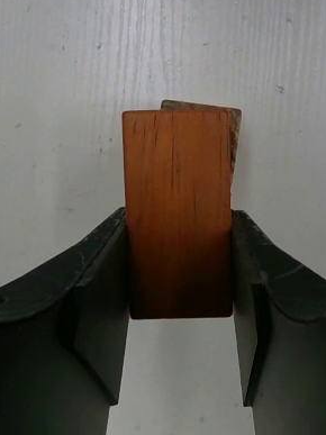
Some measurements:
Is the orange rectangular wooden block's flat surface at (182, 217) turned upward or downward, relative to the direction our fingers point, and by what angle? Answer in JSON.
{"direction": "up", "degrees": 45}
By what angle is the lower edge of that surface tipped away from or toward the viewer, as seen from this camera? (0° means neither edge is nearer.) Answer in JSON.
{"direction": "away", "degrees": 12}
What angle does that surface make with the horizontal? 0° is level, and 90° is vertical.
2°.
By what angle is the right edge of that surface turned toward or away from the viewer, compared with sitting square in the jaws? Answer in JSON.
{"direction": "toward", "degrees": 1}
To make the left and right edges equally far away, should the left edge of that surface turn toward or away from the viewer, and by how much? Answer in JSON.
{"turn": "toward", "degrees": 4}
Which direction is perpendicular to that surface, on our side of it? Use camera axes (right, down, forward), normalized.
x=-0.11, y=0.20, z=-0.97
